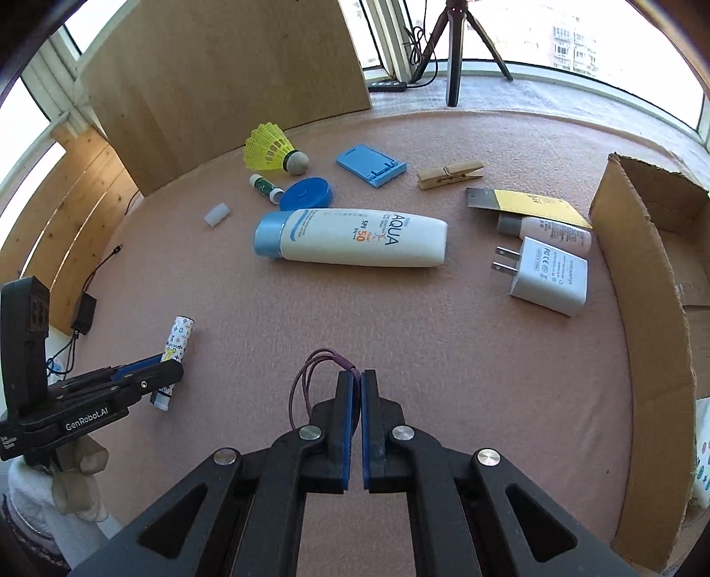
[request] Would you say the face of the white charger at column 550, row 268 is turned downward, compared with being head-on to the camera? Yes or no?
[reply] No
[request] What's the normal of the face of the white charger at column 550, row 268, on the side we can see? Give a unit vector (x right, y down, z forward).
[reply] (-0.27, -0.47, -0.84)
